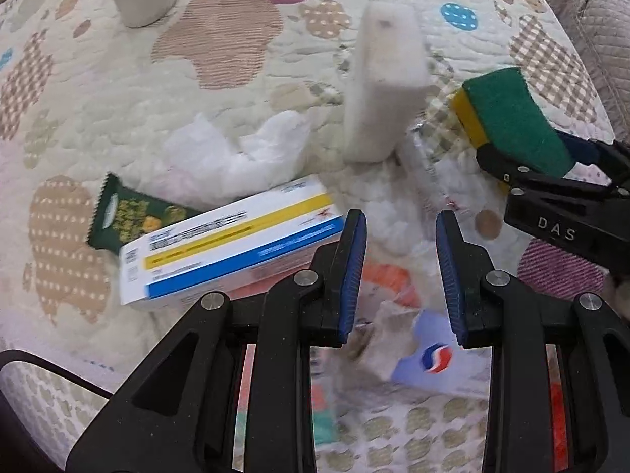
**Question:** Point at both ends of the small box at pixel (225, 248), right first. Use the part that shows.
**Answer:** (337, 205) and (115, 287)

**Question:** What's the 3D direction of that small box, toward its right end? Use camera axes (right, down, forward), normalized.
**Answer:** (0.90, -0.39, 0.18)

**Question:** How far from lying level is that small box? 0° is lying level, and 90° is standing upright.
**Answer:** 8 deg

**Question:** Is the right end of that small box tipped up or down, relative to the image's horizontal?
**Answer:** up

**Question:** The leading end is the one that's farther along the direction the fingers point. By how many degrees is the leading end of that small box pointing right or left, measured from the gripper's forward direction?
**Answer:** 55 deg right

